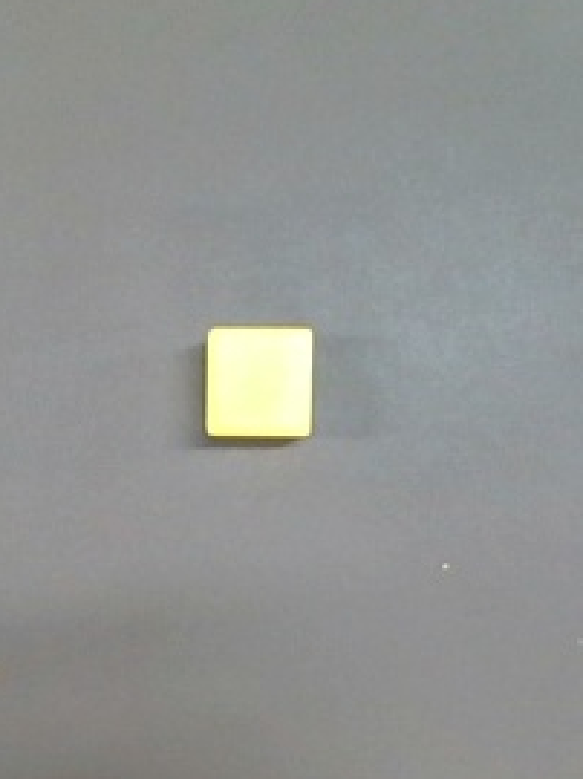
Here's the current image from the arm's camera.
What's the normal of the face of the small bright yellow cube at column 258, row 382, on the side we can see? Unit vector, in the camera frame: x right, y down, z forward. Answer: (-0.02, -0.03, -1.00)
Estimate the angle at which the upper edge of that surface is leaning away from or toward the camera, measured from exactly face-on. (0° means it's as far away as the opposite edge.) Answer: 2° away.
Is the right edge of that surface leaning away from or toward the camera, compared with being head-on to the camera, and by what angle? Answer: 3° toward.
